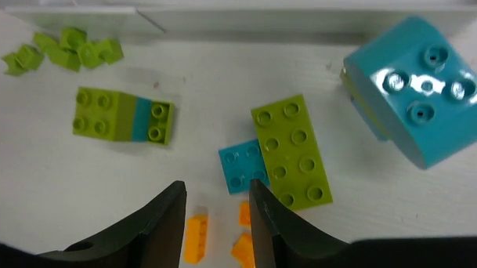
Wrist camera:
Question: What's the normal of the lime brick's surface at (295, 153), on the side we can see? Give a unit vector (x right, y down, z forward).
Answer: x=-0.26, y=-0.06, z=-0.96

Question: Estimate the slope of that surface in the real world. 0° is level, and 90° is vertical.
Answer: 2°.

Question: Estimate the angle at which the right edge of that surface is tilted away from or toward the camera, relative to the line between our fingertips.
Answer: Toward by 17°.

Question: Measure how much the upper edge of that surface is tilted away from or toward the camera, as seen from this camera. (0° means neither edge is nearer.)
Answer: 0°.

